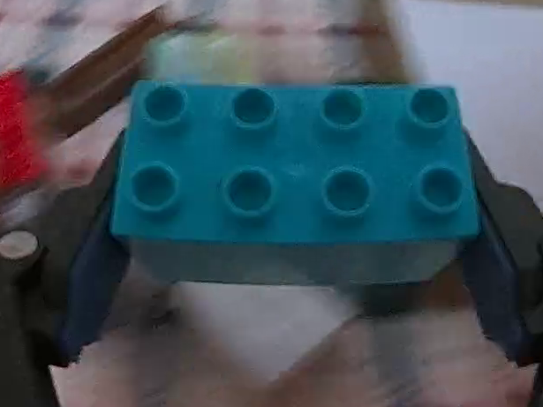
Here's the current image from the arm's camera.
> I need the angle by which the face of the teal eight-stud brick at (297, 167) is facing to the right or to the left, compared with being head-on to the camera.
4 deg right
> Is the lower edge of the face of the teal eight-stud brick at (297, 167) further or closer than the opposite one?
closer
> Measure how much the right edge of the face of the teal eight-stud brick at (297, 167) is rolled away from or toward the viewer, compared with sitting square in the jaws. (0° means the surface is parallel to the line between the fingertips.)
2 deg away
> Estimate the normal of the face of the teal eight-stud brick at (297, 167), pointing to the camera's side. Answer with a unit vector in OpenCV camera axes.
[0.02, -0.33, -0.95]
